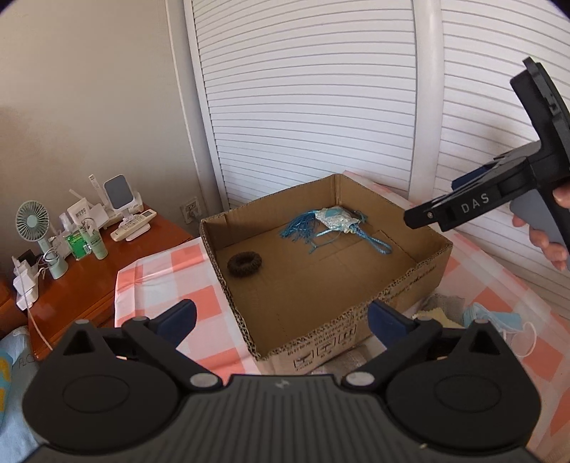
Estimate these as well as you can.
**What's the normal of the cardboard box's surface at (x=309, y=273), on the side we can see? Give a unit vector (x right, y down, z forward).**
(-0.13, -0.80, -0.58)

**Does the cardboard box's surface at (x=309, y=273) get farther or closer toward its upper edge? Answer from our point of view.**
Farther

